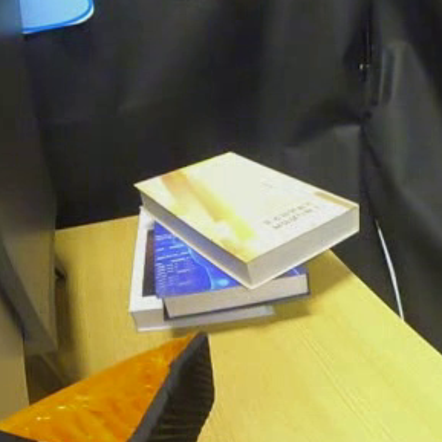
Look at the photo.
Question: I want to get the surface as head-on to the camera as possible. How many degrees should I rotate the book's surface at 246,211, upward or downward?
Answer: Turn it 56 degrees down

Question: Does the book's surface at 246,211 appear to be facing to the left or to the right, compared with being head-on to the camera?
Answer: Left

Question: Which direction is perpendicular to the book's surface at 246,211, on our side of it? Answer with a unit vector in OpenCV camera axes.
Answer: (-0.16, -0.81, -0.56)

